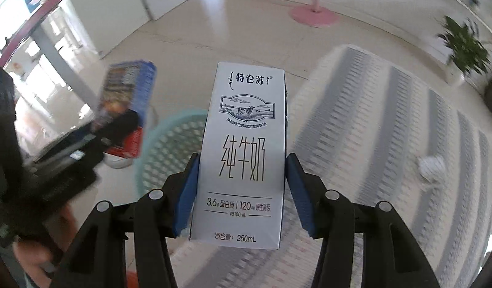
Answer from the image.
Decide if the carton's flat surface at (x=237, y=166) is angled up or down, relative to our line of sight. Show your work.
Normal (right, down, forward): x=0.06, y=-0.33, z=-0.94
Result: Up
